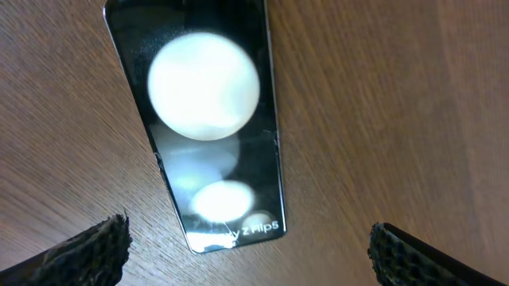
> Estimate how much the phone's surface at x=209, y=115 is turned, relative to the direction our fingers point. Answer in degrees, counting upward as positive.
0
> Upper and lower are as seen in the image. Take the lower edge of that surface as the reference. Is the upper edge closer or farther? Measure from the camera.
Closer.
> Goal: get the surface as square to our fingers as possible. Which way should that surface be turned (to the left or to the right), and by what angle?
Turn it 9° to the left.
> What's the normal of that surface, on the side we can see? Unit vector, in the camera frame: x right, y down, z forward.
[0.15, 0.44, -0.89]
